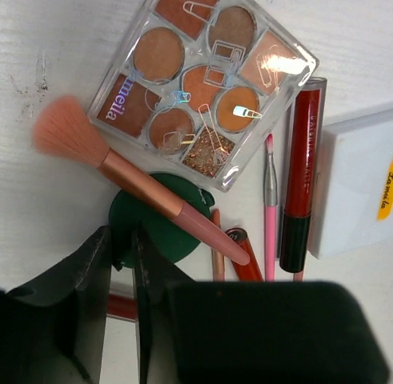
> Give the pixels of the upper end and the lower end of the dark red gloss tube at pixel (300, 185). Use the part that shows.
(308, 88) and (290, 278)
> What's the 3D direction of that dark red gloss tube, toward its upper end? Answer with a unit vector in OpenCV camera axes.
x=-0.07, y=-0.88, z=-0.48
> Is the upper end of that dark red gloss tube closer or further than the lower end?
Closer
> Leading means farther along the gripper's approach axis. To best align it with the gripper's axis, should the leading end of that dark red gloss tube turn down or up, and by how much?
Turn it down by 68°
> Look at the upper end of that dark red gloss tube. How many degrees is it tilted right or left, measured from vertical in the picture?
Right by 5°
